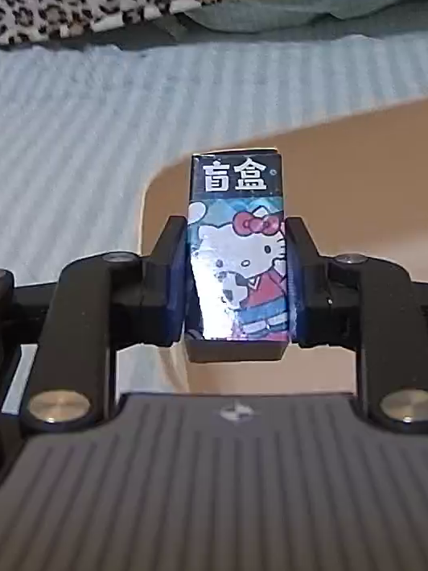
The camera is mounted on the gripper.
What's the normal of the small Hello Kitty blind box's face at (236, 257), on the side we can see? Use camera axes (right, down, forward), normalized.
x=-0.06, y=-0.40, z=-0.92
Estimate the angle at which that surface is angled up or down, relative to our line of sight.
Up by 26 degrees.
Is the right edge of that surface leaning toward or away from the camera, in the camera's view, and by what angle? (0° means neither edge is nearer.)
Toward by 2 degrees.
